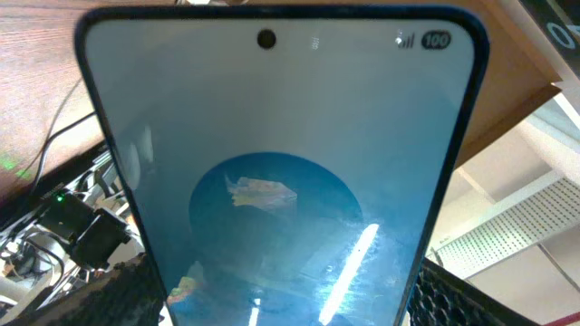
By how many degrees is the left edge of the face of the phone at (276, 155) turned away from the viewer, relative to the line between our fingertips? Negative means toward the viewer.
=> 3
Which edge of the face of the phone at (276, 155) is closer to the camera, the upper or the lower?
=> The upper edge
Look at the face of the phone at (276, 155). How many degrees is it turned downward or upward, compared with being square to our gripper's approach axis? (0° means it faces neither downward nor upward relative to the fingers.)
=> 2° downward
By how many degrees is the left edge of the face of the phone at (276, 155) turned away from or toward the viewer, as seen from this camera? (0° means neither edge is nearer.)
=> 6° away from the viewer
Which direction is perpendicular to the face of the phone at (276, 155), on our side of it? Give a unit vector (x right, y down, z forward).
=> (-0.05, 0.47, -0.88)
